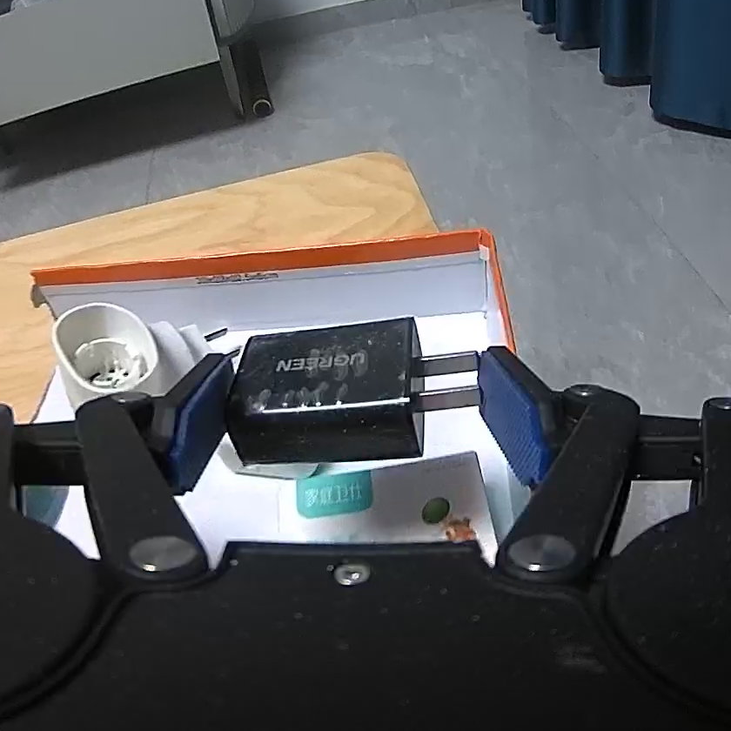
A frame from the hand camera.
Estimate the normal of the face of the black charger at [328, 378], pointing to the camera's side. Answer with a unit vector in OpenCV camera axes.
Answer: (-0.17, -0.70, -0.70)
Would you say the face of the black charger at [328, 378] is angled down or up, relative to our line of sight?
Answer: up
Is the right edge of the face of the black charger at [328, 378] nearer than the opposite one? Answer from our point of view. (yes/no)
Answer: yes
